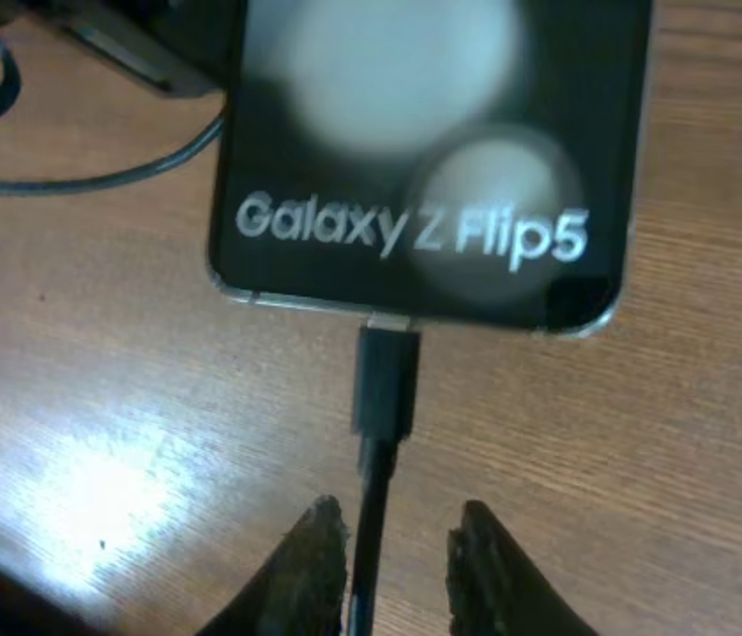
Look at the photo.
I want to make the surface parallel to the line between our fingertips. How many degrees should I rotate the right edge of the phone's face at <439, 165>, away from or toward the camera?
turn it away from the camera by 15°
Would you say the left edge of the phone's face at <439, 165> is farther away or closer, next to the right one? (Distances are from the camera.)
farther away
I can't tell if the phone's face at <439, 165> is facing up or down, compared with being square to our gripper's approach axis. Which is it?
up
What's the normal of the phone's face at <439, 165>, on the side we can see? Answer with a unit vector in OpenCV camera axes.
[-0.32, -0.06, -0.95]
